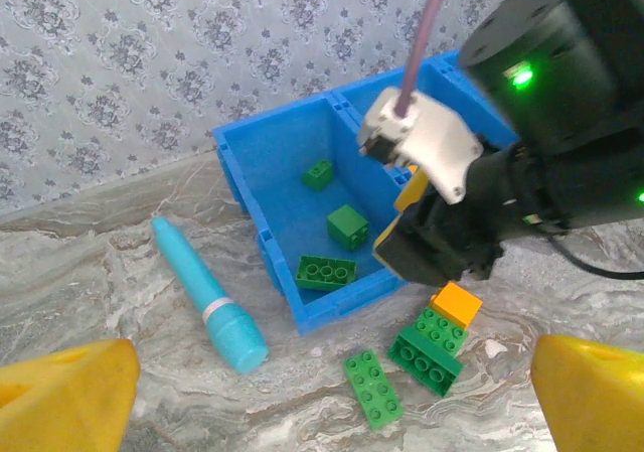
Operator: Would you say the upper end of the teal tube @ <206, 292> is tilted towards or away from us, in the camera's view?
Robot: away
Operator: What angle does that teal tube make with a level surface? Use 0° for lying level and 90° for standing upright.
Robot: 5 deg
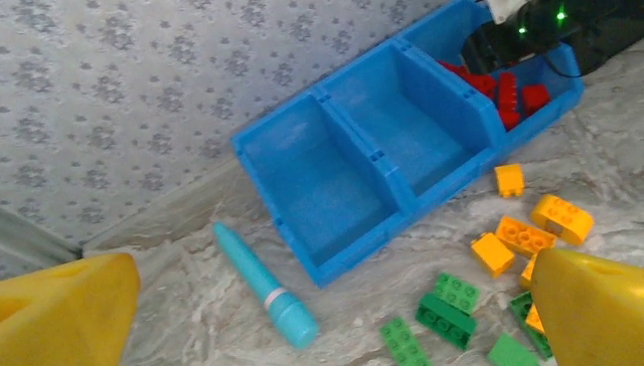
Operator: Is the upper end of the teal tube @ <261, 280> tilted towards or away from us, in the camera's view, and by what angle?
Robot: 36 deg away
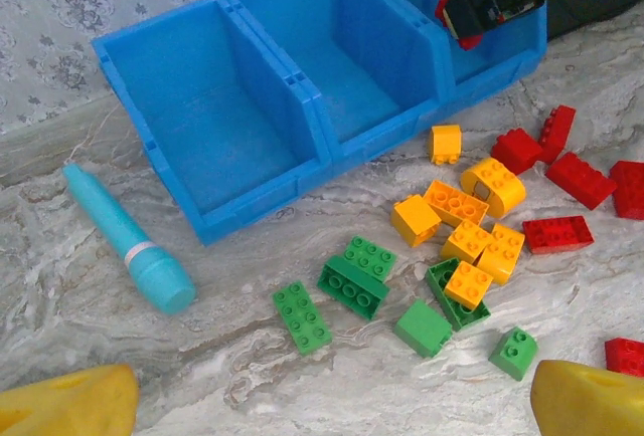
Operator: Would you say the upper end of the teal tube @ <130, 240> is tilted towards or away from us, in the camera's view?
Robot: away
